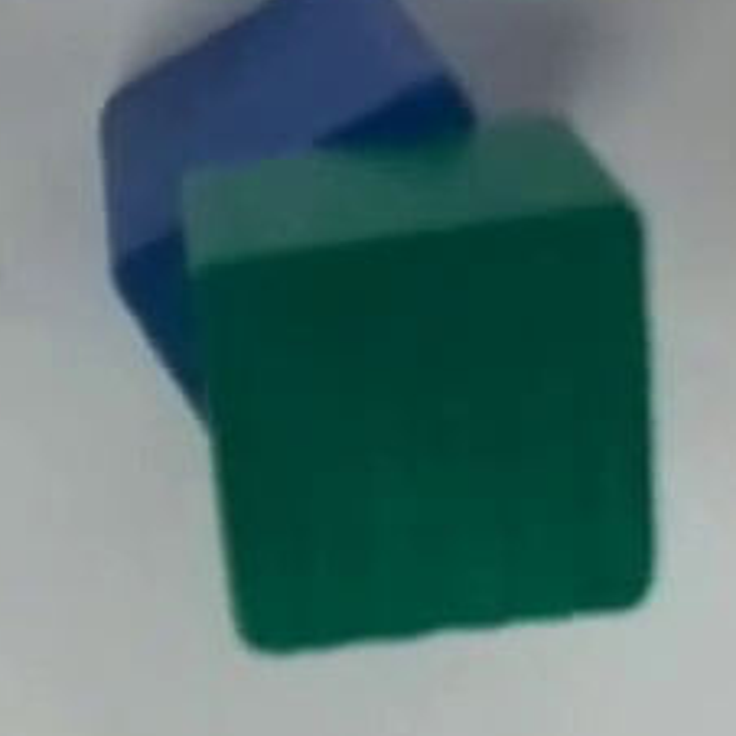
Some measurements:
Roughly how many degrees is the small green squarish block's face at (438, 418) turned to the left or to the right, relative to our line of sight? 5 degrees to the right.
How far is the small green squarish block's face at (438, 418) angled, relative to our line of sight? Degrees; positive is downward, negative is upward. 15
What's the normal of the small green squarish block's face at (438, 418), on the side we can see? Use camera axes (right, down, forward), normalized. x=0.06, y=0.23, z=-0.97
